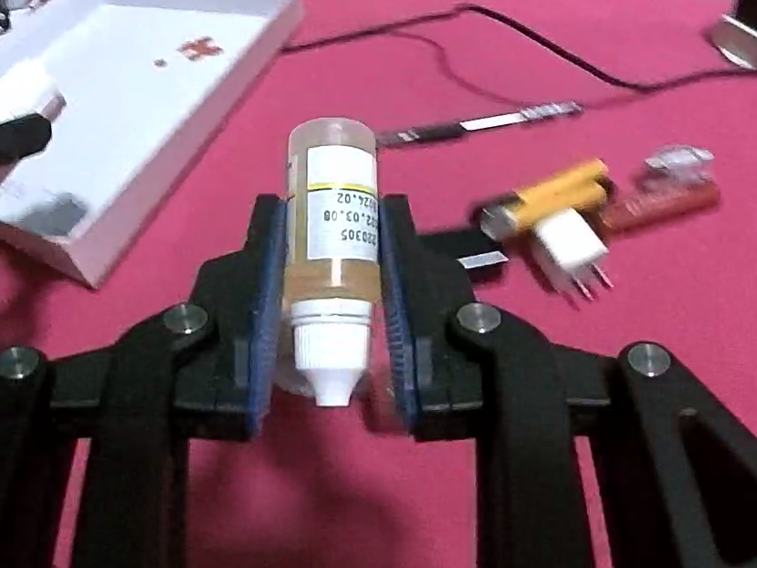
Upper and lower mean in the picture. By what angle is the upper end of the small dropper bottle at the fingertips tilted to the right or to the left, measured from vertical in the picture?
1° right
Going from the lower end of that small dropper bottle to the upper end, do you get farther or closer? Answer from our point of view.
Farther
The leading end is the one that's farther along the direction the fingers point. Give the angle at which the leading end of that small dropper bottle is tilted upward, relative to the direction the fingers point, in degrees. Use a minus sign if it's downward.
37
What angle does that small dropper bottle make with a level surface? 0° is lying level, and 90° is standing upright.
18°
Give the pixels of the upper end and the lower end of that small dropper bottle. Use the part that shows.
[334, 118] and [329, 406]
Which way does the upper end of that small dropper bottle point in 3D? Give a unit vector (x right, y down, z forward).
x=-0.02, y=-0.96, z=0.26
